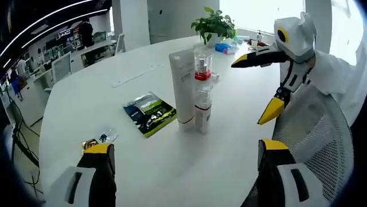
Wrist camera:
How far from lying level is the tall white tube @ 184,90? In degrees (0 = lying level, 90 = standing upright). 87°
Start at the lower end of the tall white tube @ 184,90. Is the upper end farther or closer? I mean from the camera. Closer
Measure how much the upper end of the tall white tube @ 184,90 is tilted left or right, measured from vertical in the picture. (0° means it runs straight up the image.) Left by 3°
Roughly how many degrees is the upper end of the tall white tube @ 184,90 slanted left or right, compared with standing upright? Left by 1°
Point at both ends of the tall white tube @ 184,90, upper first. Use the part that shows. 182,50 and 186,130
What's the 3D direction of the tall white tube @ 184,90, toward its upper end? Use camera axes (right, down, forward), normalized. (-0.05, -0.80, -0.60)
